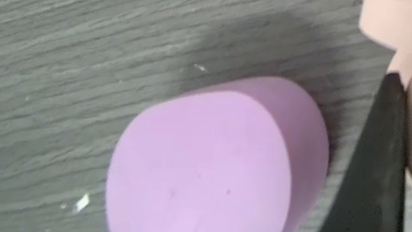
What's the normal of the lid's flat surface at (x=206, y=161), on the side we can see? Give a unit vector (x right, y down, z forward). (-0.65, 0.18, -0.74)
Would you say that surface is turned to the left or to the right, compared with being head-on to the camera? To the left
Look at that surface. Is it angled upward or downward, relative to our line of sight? Downward
